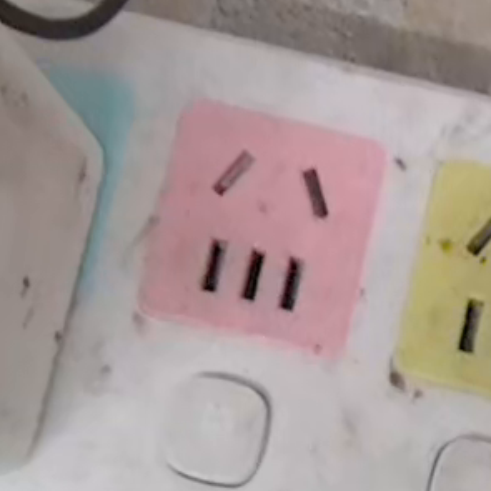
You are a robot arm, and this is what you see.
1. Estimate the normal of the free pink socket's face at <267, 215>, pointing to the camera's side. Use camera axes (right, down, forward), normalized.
x=-0.19, y=-0.21, z=-0.96
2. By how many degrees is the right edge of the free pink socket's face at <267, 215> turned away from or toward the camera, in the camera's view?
Toward by 10°
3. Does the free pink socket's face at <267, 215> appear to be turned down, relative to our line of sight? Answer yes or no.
No
